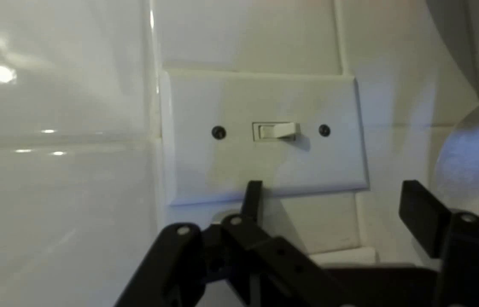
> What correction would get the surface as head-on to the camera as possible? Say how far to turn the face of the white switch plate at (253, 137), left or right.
Turn it left by 16 degrees
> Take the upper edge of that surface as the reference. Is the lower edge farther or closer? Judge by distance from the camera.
Closer
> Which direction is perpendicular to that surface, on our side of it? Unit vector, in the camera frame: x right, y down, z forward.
x=0.23, y=-0.12, z=-0.97
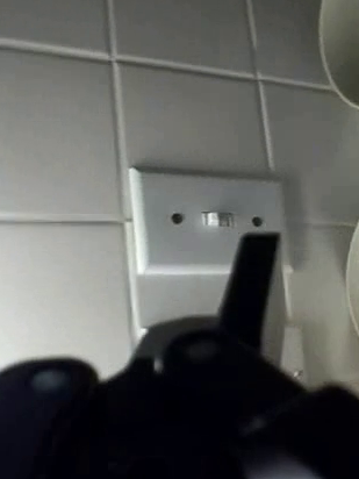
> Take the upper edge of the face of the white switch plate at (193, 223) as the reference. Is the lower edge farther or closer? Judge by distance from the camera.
Closer
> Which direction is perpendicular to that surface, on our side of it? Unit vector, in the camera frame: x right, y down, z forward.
x=0.46, y=-0.25, z=-0.86
